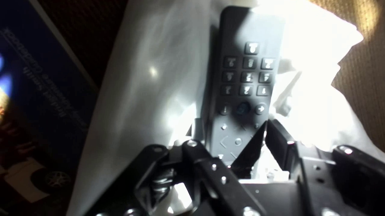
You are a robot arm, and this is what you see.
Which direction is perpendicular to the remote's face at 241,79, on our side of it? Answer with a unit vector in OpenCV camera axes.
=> x=0.15, y=0.31, z=-0.94
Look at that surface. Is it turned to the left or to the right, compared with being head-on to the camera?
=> right
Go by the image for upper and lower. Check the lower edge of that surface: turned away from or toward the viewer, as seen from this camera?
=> away
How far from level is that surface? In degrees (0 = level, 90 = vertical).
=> 6 degrees
